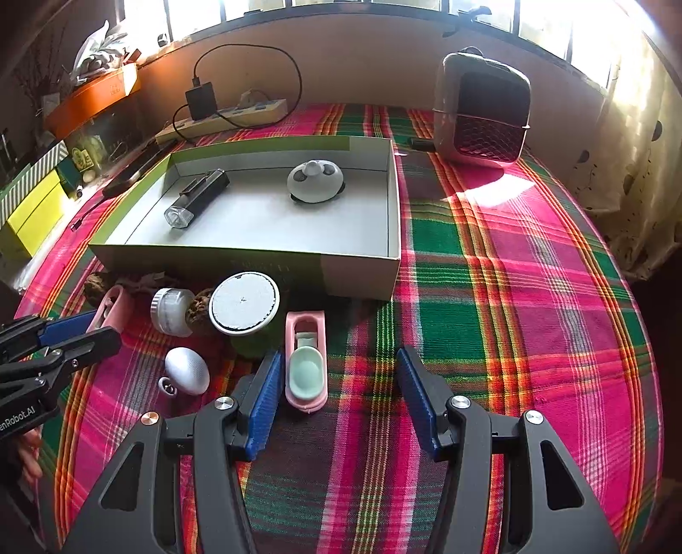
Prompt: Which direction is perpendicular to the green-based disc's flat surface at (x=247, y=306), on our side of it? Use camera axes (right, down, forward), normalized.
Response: (0.00, -0.61, -0.79)

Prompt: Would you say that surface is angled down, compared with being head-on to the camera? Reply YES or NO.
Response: NO

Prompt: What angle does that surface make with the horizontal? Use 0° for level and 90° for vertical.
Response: 1°

